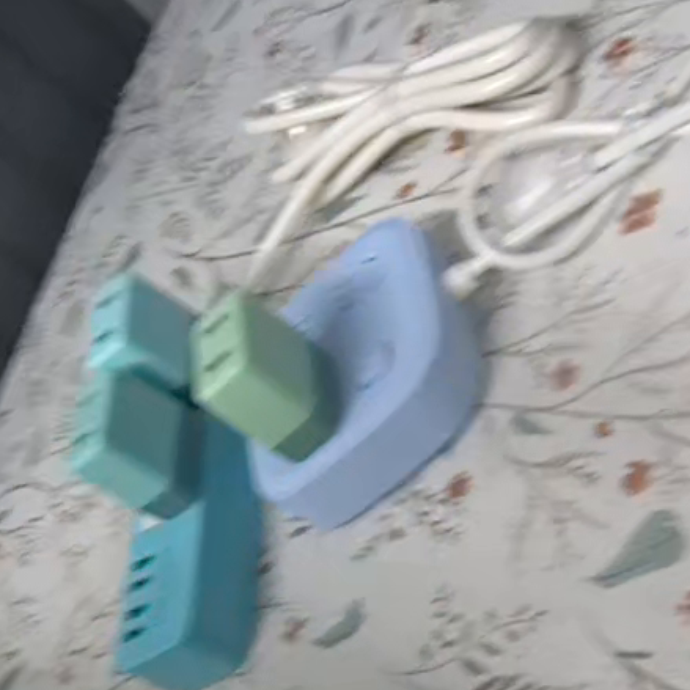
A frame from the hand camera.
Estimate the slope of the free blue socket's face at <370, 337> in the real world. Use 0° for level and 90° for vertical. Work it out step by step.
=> Normal (right, down, forward): (-0.70, -0.49, -0.52)
Up: (-0.71, -0.50, -0.51)
Result: 1°
